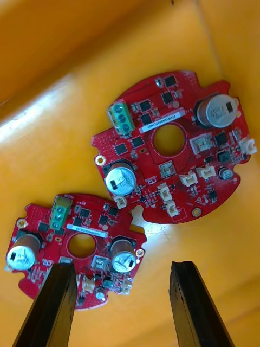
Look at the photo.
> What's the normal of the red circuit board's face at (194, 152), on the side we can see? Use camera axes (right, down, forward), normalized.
(0.03, 0.23, -0.97)
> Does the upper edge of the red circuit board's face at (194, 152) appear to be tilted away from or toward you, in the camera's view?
Toward me.
